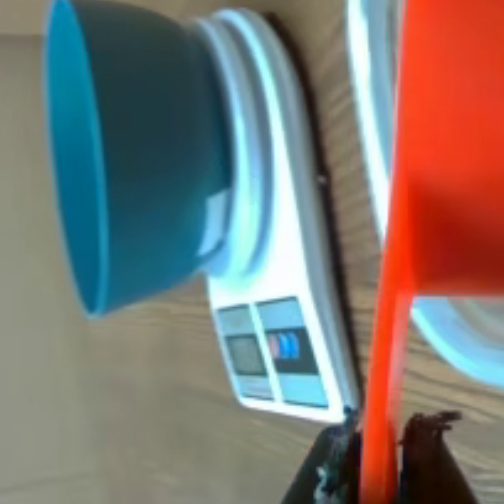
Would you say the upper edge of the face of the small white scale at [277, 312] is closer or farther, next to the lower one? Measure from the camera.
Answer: Closer.
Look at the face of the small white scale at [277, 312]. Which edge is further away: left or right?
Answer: The left edge.
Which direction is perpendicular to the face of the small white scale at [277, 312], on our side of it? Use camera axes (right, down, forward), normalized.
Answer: [-0.91, 0.23, -0.34]
